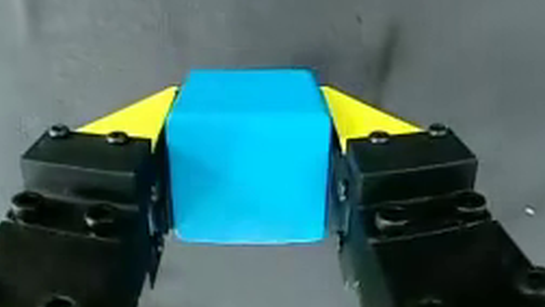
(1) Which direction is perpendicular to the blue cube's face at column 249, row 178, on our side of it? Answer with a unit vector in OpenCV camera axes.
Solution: [0.04, 0.40, -0.92]
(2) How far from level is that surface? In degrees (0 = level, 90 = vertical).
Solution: 12°.
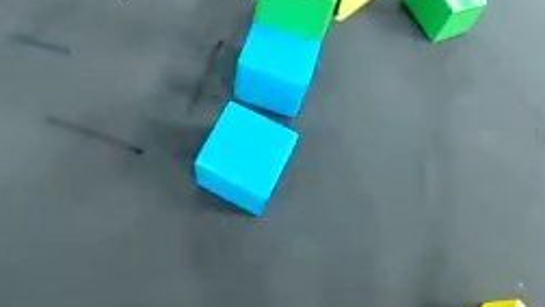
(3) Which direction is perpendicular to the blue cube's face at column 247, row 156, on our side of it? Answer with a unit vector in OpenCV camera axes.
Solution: [0.13, -0.35, -0.93]
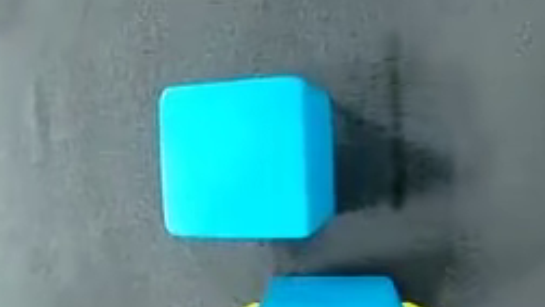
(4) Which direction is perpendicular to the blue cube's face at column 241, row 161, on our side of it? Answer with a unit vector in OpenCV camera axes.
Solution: [-0.29, 0.01, -0.96]
